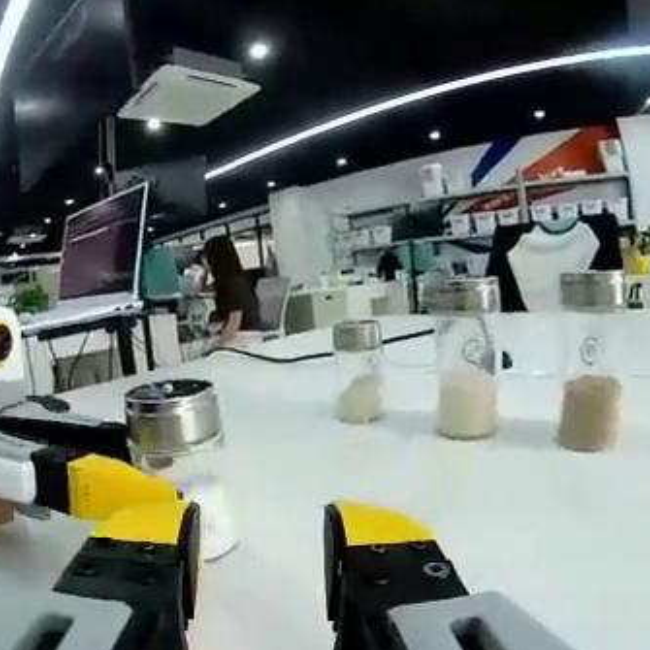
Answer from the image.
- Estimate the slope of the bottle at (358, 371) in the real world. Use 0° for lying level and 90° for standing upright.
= 88°.
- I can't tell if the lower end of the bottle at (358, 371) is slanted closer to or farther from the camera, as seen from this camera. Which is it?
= Farther from the camera.
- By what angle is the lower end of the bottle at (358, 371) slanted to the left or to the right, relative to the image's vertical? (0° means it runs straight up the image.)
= 4° to the right.
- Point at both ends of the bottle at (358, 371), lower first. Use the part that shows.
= (361, 423) and (353, 319)
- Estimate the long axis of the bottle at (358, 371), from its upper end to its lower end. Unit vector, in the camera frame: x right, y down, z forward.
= (0.10, 0.99, 0.08)
